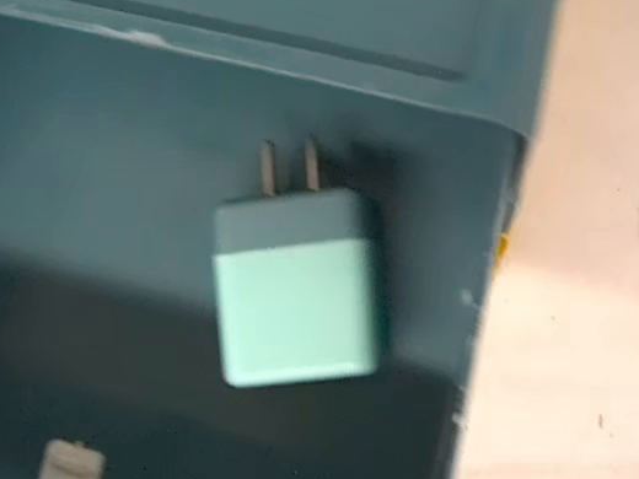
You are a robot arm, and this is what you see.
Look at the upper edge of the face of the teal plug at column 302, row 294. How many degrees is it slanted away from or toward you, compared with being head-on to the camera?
4 deg away.

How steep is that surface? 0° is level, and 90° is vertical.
3 deg.

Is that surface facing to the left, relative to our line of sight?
Yes.

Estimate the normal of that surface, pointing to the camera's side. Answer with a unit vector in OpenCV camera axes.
x=-0.15, y=-0.13, z=-0.98

